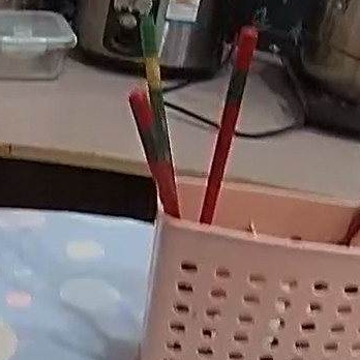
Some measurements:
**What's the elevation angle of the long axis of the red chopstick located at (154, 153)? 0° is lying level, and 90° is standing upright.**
63 degrees

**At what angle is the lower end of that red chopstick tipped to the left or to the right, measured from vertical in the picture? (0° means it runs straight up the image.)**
18 degrees right

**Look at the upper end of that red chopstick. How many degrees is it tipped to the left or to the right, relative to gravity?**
22 degrees left

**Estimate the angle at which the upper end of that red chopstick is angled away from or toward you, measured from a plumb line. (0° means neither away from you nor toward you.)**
17 degrees toward

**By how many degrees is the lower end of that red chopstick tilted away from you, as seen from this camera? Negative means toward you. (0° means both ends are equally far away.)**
36

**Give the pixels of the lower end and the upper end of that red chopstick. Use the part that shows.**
(175, 218) and (133, 88)

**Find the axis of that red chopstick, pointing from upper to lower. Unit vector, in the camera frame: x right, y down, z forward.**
[0.22, 0.75, 0.63]

